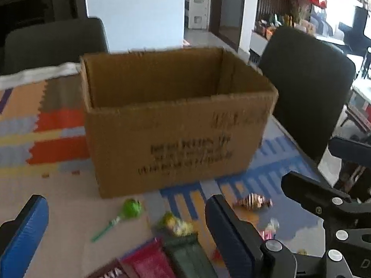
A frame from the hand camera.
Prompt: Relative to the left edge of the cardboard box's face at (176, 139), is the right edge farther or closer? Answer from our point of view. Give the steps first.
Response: Normal (right, down, forward): x=0.32, y=0.67, z=-0.67
Result: farther

